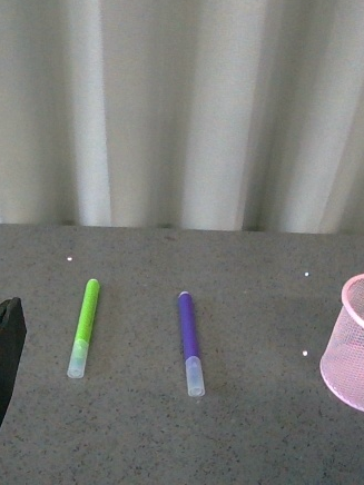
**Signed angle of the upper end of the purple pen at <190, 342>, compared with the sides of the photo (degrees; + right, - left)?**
-7

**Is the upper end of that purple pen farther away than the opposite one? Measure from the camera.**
Yes.

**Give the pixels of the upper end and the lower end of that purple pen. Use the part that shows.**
<183, 291> and <197, 396>

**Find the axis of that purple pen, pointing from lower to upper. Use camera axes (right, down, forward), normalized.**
[-0.08, -0.59, 0.80]

